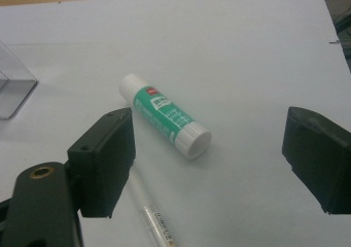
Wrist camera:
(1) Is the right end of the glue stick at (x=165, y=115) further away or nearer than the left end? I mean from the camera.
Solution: nearer
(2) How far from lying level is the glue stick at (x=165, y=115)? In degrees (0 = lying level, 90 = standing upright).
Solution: 1°
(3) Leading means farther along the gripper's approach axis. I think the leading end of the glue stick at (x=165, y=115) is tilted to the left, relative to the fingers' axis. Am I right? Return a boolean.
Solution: true
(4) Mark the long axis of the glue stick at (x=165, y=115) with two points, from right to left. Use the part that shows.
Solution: (x=205, y=150) and (x=123, y=78)
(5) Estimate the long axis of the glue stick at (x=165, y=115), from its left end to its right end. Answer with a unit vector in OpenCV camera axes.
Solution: x=0.63, y=0.56, z=-0.54
